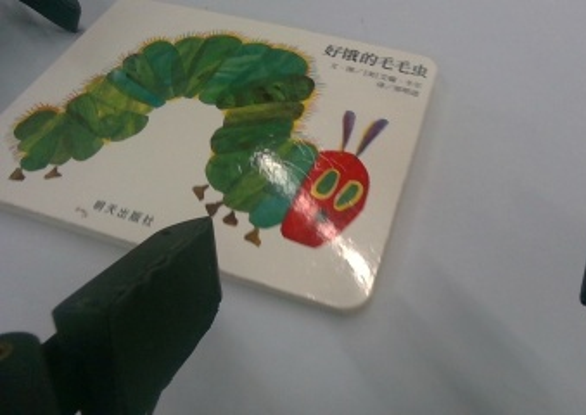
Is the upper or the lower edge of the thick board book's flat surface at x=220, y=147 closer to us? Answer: Lower.
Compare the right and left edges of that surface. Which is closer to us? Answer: Right.
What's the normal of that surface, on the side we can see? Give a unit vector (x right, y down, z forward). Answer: x=-0.16, y=-0.47, z=-0.87
